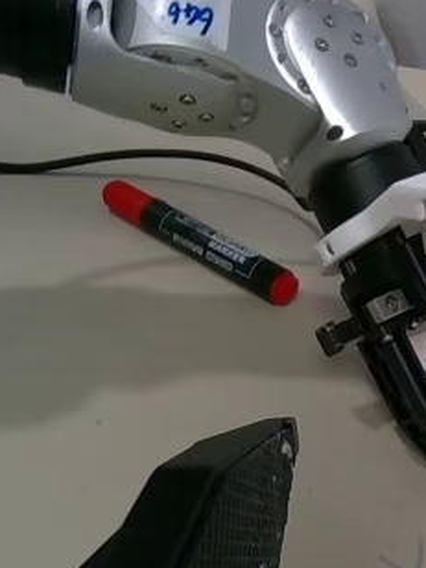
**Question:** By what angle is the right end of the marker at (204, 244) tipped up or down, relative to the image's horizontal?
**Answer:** Down by 30 deg.

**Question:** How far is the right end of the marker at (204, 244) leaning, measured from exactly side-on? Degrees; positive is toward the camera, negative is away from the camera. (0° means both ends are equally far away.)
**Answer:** 34

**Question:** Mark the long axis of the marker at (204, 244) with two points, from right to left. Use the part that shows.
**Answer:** (294, 297) and (104, 187)

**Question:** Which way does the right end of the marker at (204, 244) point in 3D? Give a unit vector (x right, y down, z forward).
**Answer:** x=0.73, y=0.44, z=-0.53

